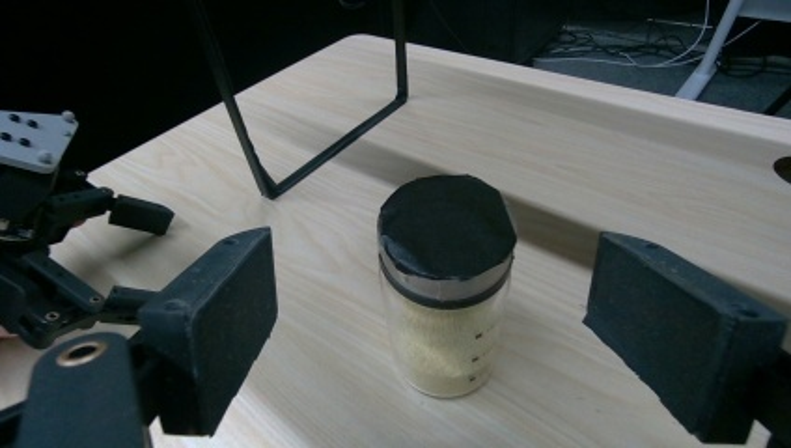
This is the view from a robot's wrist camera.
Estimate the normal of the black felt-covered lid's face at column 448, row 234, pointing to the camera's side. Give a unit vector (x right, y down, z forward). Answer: x=-0.05, y=-0.66, z=-0.75
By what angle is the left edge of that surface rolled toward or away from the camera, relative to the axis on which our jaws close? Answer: 3° away from the camera
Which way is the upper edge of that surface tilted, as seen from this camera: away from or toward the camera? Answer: away from the camera
